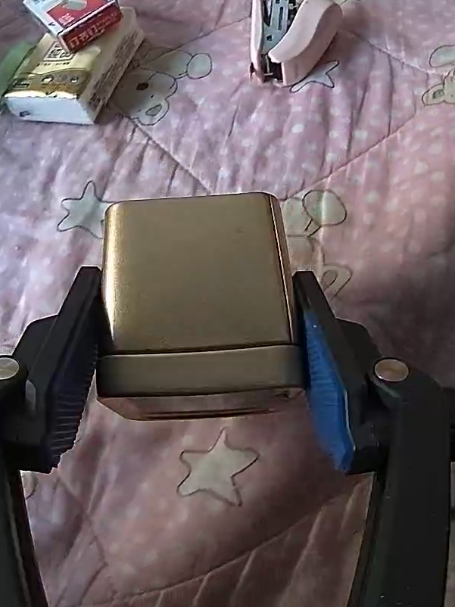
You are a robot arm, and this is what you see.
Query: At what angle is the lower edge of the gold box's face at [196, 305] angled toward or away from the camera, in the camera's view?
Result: 20° toward
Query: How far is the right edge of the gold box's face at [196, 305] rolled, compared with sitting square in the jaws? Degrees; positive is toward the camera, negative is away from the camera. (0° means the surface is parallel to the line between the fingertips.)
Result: 5
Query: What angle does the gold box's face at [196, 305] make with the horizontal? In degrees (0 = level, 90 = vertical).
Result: 7°
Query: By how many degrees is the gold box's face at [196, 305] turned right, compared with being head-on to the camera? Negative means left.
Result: -5
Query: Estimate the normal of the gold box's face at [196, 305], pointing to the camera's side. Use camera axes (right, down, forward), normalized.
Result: [-0.03, -0.34, -0.94]
